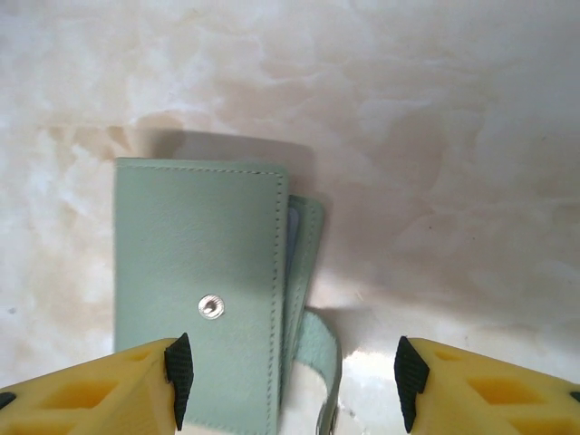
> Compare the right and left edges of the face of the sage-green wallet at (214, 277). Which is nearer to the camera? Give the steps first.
Normal (right, down, forward): (-0.21, 0.15, -0.97)
Result: right
